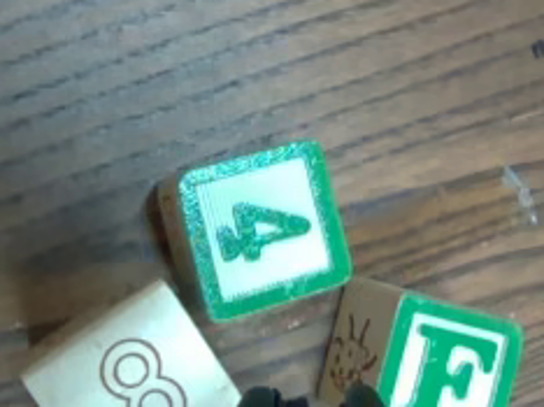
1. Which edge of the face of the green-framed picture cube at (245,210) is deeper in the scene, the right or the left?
right
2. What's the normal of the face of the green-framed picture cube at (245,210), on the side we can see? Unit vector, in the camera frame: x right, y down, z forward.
[0.25, -0.01, -0.97]
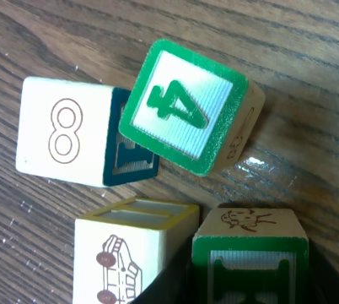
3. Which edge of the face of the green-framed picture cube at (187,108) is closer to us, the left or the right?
right
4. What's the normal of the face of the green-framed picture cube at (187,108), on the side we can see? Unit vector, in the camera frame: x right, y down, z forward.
[-0.46, 0.05, -0.89]
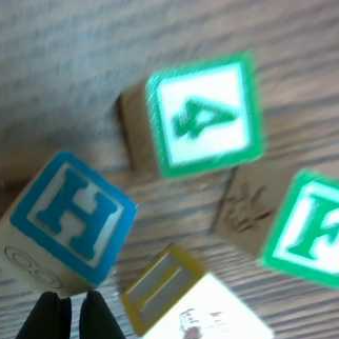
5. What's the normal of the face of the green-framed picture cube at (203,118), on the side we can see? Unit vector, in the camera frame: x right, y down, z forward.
[0.32, 0.09, -0.94]
